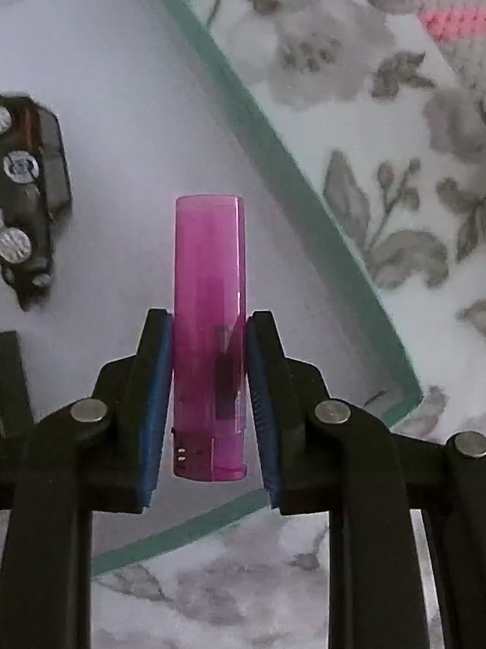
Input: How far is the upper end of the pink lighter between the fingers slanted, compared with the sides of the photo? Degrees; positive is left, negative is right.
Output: -1
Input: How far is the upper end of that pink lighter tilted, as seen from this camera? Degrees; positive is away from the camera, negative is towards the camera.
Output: -8
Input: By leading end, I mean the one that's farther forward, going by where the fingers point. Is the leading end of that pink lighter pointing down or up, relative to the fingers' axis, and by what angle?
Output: Up by 66°
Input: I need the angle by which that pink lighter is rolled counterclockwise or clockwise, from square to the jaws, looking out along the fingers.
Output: Clockwise by 1°
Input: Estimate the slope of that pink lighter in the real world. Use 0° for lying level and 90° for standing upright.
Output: 7°
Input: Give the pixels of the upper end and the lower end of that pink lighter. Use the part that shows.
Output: (211,194) and (204,481)
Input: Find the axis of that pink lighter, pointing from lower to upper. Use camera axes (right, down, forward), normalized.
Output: [0.02, -1.00, -0.10]
